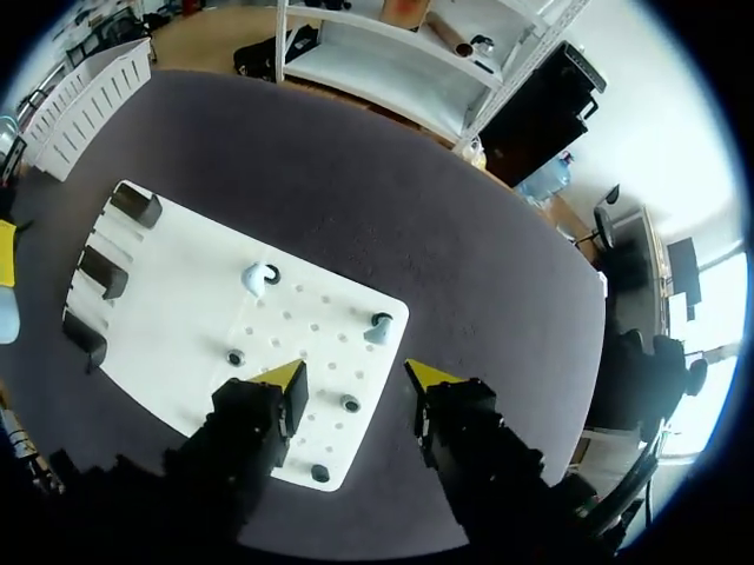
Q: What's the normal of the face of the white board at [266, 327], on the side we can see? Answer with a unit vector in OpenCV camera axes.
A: (0.28, -0.20, -0.94)
